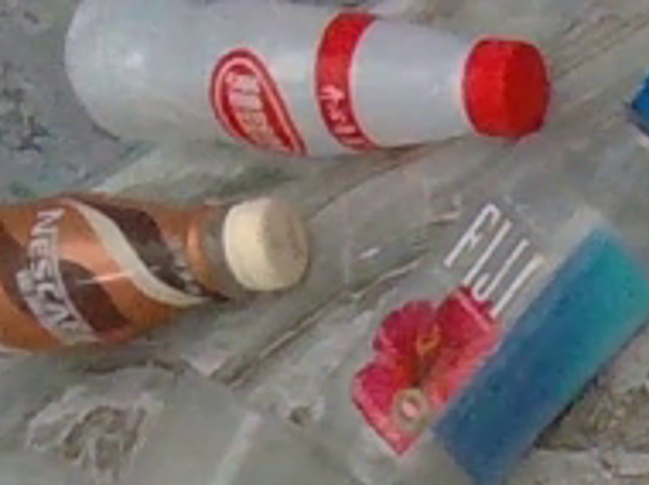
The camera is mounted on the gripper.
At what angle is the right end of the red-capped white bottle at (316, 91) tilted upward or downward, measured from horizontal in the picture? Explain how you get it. Ends: right (548, 94); left (71, 88)
Result: down by 1 degree
